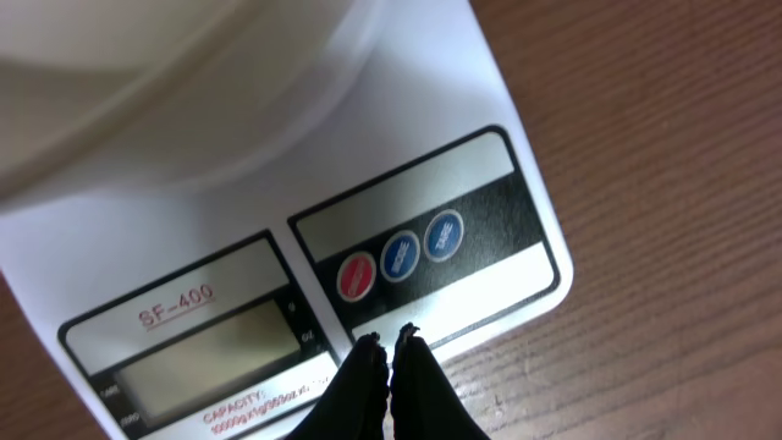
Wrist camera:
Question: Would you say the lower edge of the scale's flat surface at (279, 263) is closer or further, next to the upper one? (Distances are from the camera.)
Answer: Further

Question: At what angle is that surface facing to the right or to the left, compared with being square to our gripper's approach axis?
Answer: Right by 5 degrees

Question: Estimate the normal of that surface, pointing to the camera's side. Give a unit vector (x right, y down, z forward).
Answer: (0.07, 0.14, -0.99)

